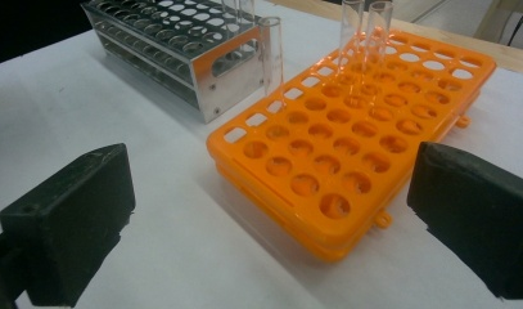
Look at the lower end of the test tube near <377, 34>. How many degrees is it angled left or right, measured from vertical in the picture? left by 6 deg
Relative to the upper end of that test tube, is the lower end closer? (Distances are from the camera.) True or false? false
